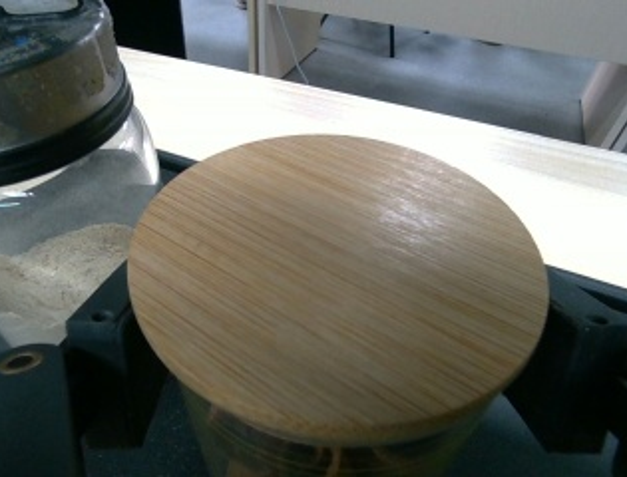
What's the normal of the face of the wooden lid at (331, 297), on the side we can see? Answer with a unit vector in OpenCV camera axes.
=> x=0.03, y=-0.68, z=-0.73
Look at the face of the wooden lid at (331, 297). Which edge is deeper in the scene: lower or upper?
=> the upper edge
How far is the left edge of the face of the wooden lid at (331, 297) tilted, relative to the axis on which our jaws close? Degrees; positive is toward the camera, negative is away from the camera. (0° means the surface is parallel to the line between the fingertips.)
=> -2
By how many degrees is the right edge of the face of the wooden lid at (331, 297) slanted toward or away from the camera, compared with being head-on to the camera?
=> 4 deg away from the camera
